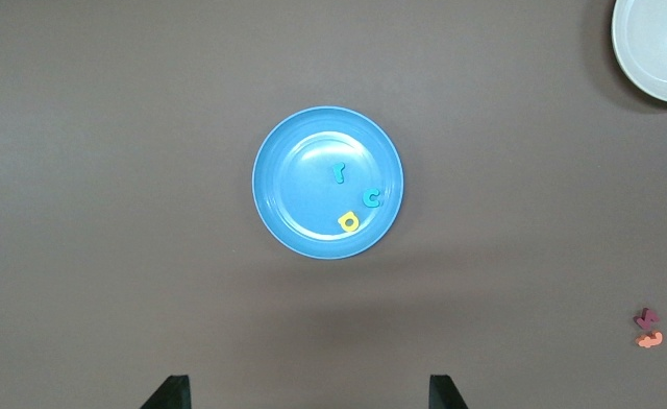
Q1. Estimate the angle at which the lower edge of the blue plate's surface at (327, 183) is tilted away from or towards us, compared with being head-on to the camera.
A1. away from us by 1 degree

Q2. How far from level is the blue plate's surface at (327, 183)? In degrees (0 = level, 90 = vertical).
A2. 1 degree

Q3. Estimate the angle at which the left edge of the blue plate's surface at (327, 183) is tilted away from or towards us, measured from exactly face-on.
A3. away from us by 5 degrees

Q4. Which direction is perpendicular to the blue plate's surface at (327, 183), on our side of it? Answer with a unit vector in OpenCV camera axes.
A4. x=-0.08, y=0.07, z=-0.99

